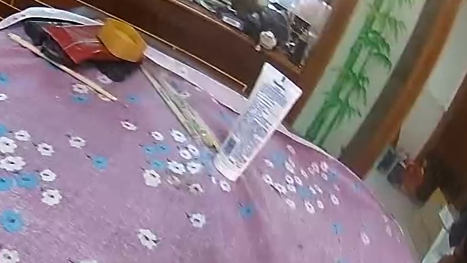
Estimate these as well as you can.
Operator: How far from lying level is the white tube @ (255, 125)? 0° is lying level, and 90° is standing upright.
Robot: 84°.
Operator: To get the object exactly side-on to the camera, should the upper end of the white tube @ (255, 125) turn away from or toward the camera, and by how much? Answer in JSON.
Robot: {"turn": "away", "degrees": 14}
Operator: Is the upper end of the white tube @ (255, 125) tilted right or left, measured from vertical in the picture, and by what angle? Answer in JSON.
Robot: {"direction": "right", "degrees": 33}
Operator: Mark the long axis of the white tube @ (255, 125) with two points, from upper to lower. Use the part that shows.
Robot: (285, 75) and (221, 174)
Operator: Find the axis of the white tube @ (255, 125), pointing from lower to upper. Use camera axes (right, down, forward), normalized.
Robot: x=0.56, y=-0.78, z=-0.27
